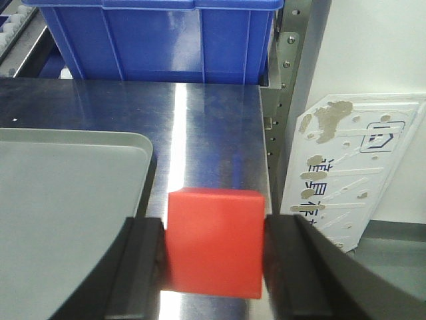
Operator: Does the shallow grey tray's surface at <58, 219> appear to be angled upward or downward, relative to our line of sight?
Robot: Up.
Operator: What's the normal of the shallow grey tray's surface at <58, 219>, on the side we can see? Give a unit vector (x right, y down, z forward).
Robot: [0.01, -0.71, -0.71]
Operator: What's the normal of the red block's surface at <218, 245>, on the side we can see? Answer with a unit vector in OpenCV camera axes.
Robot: [-0.07, 0.07, -1.00]
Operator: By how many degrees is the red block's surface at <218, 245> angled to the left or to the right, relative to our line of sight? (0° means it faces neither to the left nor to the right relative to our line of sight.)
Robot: 3° left.
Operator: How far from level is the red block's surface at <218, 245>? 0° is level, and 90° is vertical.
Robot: 51°.
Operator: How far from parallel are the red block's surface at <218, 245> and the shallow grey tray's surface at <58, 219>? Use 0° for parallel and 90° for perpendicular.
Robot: 49°.
